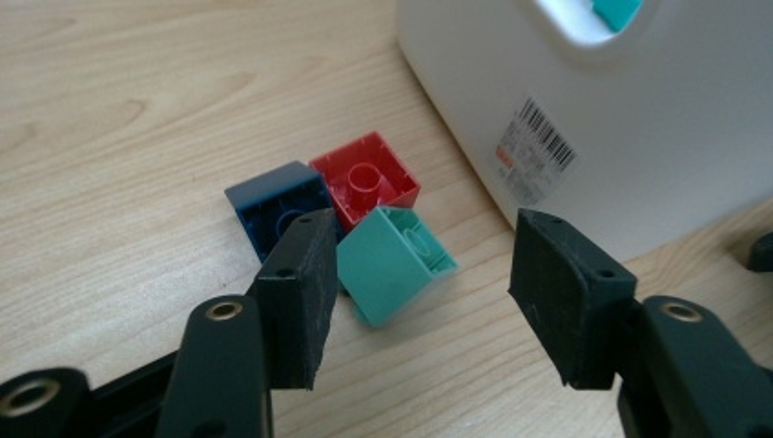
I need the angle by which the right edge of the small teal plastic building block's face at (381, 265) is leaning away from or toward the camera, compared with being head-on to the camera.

Toward by 28°.

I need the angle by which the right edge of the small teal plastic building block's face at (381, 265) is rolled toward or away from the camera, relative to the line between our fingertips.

Toward by 27°.

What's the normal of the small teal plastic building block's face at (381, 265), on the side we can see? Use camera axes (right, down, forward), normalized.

[-0.46, 0.00, -0.89]

